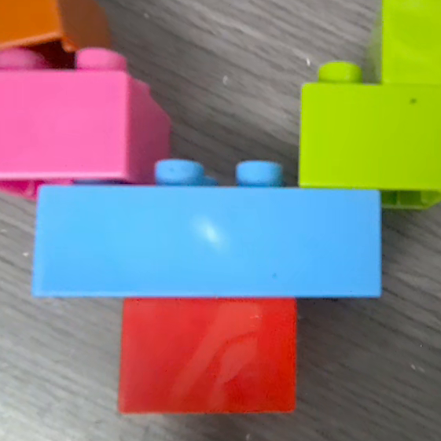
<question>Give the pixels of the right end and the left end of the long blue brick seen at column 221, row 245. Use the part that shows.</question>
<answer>column 381, row 247 and column 35, row 242</answer>
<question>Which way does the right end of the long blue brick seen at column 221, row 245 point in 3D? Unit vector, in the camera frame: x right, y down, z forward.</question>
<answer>x=0.98, y=0.02, z=-0.20</answer>
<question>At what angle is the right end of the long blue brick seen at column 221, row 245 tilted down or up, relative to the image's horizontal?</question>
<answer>down by 1 degree</answer>
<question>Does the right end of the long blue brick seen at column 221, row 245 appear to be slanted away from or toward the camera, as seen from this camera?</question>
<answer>toward the camera</answer>
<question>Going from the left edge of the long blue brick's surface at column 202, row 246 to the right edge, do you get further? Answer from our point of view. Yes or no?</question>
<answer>no</answer>
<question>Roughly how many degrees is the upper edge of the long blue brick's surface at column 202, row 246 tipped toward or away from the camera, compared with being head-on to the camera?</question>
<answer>away from the camera by 2 degrees</answer>
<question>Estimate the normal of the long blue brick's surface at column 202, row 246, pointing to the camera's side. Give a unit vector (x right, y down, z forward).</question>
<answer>x=-0.19, y=-0.08, z=-0.98</answer>
